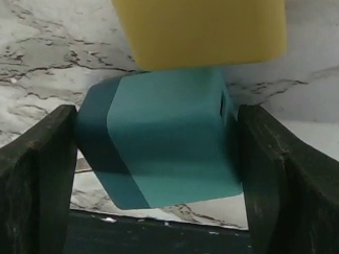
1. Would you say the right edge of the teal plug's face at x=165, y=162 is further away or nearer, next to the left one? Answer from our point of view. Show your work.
Normal (right, down, forward): [-0.12, 0.67, -0.73]
Result: Nearer
